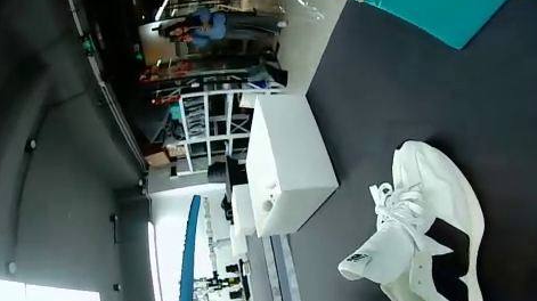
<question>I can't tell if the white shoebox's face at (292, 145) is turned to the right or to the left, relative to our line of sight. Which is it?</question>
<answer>Right</answer>
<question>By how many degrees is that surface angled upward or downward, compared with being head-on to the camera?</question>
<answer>Up by 39 degrees</answer>
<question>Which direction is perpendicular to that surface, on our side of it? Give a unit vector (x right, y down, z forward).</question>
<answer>[0.21, -0.59, -0.78]</answer>
